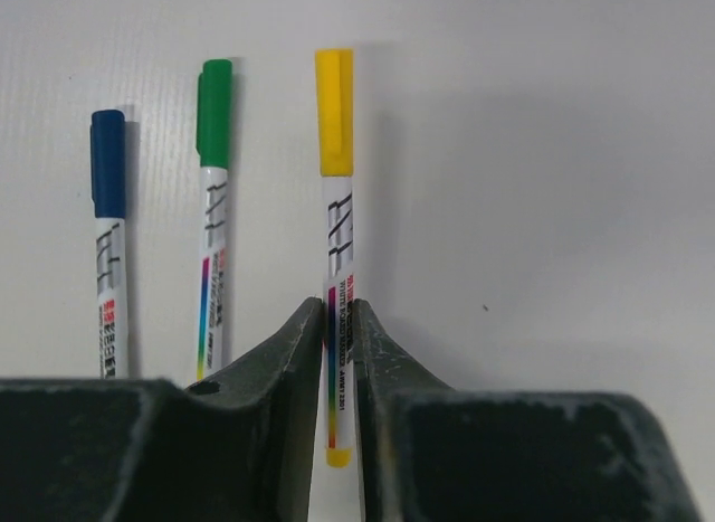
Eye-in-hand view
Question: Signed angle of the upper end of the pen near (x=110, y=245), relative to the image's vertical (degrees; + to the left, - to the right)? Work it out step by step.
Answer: Ends: upper (x=106, y=109); lower (x=116, y=378)
Result: 2

